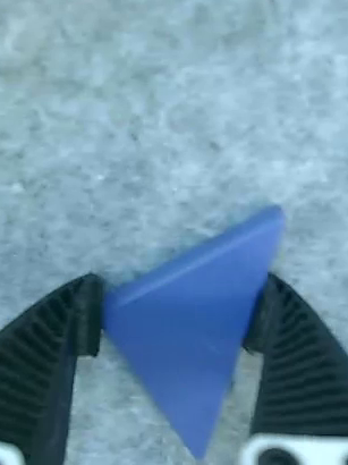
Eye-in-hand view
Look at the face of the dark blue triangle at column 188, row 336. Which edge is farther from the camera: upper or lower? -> Lower
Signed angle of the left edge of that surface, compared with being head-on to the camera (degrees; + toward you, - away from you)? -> 4
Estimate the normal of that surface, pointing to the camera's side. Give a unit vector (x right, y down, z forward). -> x=0.03, y=0.42, z=-0.91
